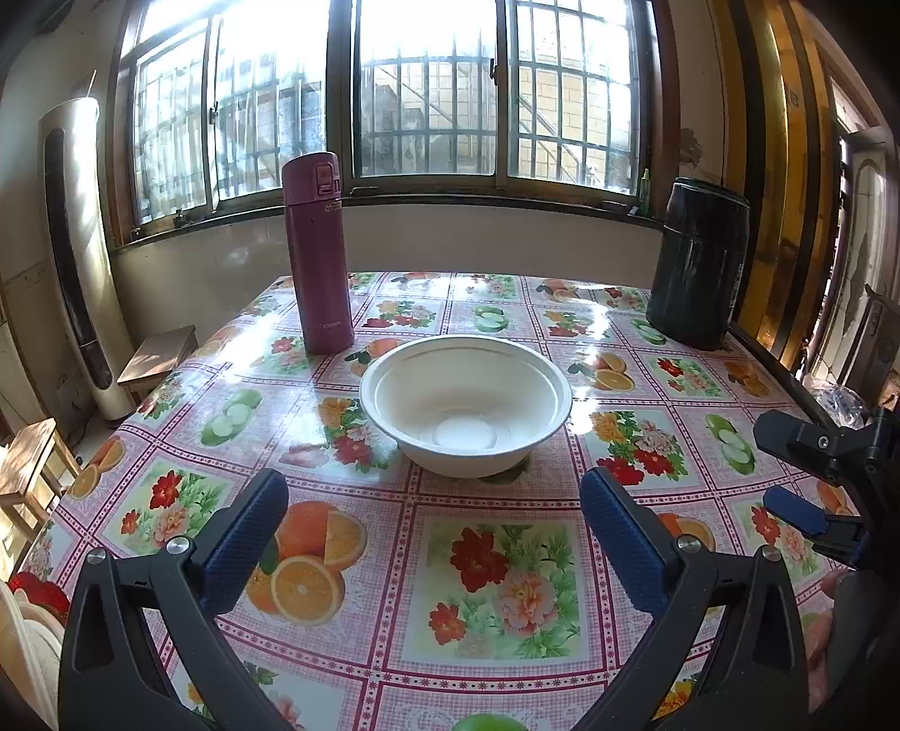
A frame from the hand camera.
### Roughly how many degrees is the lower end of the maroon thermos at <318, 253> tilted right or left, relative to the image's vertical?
6 degrees right

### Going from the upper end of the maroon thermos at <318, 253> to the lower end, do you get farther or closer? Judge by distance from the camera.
farther

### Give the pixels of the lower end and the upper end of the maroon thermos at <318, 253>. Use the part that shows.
<332, 355> and <310, 153>

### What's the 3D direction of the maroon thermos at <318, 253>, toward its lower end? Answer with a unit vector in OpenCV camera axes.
x=-0.03, y=0.84, z=0.54

